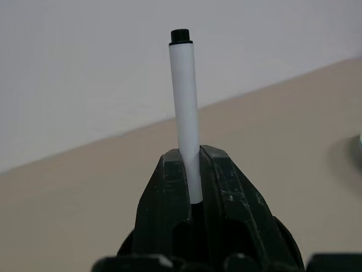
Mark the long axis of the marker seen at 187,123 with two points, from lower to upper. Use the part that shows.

195,203 and 179,43

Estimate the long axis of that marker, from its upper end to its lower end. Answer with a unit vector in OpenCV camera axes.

x=0.10, y=0.98, z=0.17

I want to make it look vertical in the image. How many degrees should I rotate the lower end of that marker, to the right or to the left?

Turn it 5 degrees to the left

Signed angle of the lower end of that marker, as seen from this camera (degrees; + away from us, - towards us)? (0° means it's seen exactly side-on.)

8

